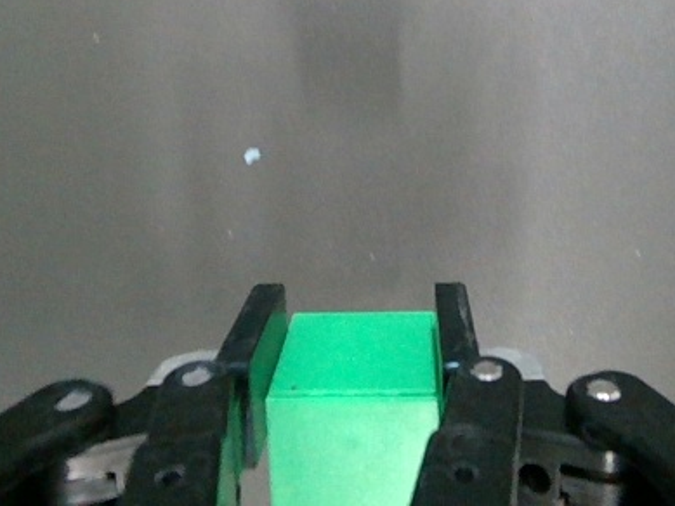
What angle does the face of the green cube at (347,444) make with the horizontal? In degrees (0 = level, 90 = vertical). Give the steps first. Normal (right, down, forward): (-0.13, 0.41, -0.90)
Up: (-0.17, 0.40, -0.90)
Result: 2°.
